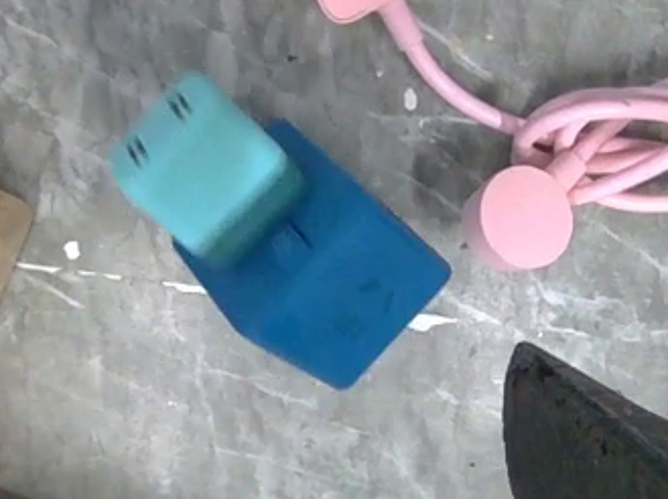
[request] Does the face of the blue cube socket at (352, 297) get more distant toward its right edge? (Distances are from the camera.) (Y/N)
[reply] Y
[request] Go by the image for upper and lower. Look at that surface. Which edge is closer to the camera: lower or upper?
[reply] The upper edge
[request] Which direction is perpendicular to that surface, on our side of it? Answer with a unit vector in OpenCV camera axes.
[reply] x=0.35, y=0.42, z=-0.84
